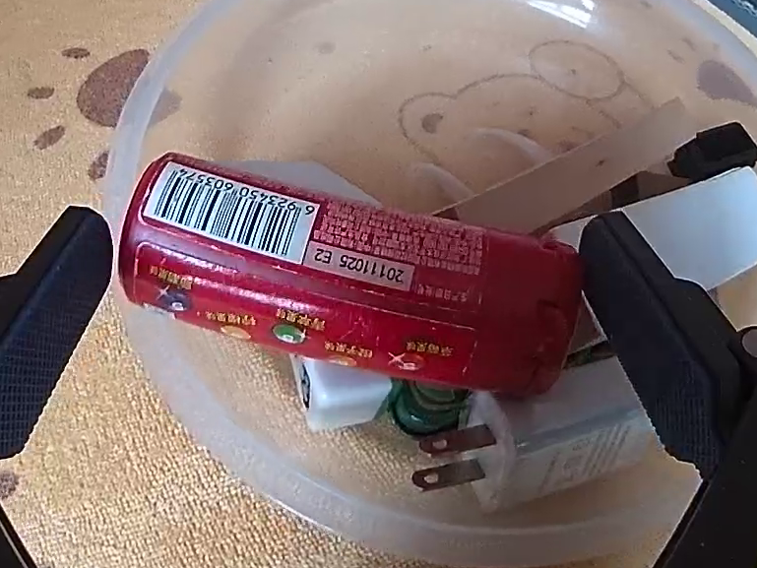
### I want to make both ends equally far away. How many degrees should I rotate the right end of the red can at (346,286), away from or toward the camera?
turn it 1° toward the camera

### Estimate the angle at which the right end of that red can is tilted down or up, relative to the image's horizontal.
14° down

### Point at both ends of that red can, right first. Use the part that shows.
(574,329) and (123,220)

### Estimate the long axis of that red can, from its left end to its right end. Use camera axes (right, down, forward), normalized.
(0.97, 0.23, 0.07)

